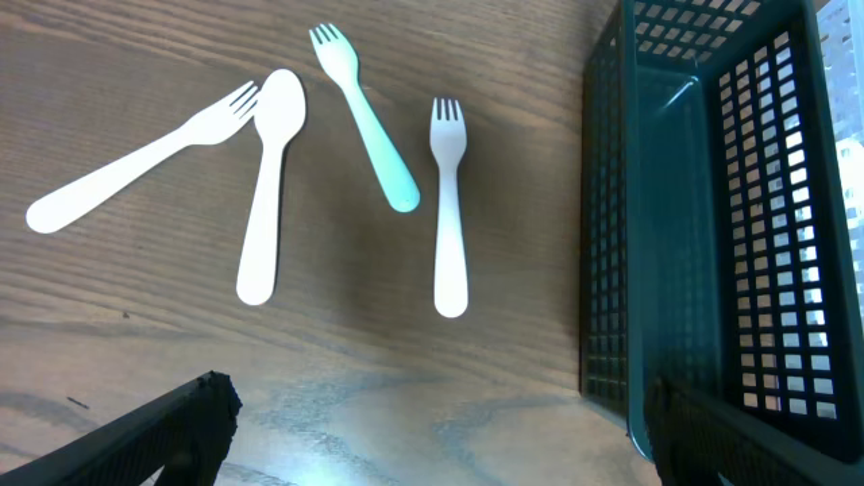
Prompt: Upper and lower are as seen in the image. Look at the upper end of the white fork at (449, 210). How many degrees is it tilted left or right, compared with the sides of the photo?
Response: 1° left.

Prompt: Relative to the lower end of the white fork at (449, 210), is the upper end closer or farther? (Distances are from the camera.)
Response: Farther.

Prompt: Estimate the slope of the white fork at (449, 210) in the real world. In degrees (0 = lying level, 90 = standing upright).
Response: 1°.

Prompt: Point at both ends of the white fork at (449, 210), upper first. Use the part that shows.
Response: (447, 98) and (450, 317)

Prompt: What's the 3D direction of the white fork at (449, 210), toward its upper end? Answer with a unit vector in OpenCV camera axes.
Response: x=-0.01, y=-0.98, z=0.21

